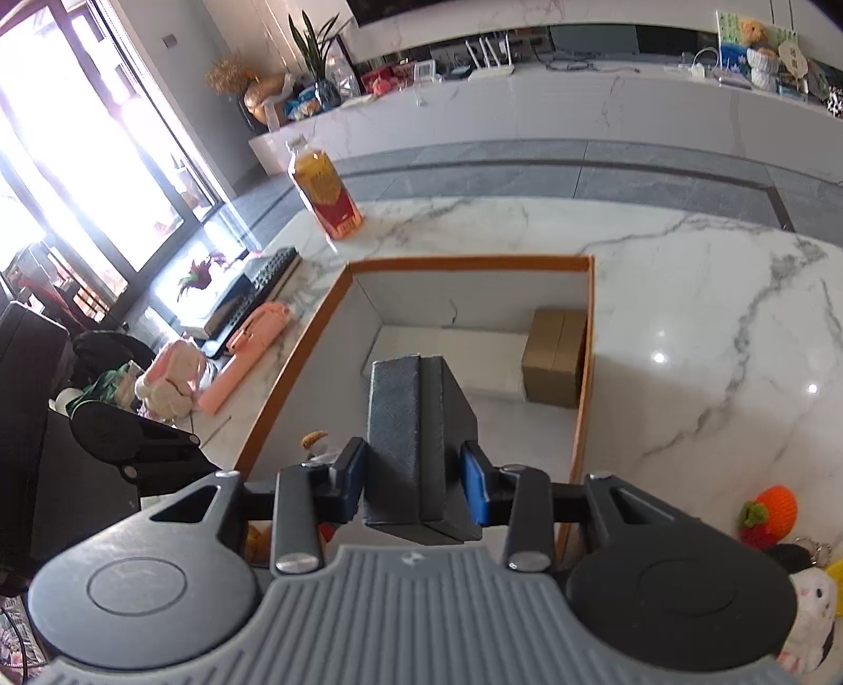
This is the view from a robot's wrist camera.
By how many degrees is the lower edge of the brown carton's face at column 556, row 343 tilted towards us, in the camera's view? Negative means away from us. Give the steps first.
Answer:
Normal (right, down, forward): x=-0.37, y=-0.60, z=-0.71
Result: 37
